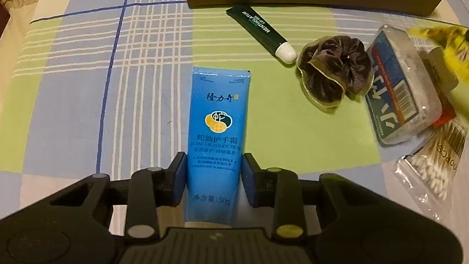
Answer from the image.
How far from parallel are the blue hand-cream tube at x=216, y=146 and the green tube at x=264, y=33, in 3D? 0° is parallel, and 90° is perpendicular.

48°

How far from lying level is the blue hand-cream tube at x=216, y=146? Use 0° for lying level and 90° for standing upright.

28°

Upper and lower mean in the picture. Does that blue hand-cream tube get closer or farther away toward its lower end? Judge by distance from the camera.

farther away

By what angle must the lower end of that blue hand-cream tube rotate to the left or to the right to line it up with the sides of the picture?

turn it right by 4°

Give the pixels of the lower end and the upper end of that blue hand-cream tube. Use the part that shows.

x=210, y=224 and x=222, y=68

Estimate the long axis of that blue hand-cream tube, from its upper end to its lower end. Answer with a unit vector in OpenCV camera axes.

(-0.08, 0.98, 0.17)

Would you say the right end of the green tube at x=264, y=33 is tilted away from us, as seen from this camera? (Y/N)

N

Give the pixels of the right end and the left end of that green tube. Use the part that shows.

x=294, y=64 and x=232, y=3

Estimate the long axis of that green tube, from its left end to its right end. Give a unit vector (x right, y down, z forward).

(0.56, 0.78, -0.27)

